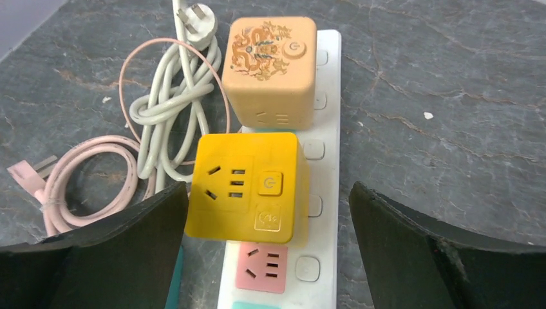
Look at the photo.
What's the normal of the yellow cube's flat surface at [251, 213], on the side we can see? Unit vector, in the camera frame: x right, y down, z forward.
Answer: (-0.22, -0.33, -0.92)
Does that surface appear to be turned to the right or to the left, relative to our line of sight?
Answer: to the left
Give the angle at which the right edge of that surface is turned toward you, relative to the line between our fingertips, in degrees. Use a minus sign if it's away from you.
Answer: 13
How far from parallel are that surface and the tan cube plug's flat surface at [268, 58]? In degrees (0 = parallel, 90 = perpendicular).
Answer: 7 deg
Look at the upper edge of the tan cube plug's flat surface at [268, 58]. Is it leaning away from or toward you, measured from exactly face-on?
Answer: away from me
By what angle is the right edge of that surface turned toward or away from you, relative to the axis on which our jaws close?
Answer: 6 deg toward me
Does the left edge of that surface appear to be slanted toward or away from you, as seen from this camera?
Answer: away from me
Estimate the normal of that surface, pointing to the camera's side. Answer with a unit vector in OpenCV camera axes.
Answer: (-0.10, -0.31, -0.94)
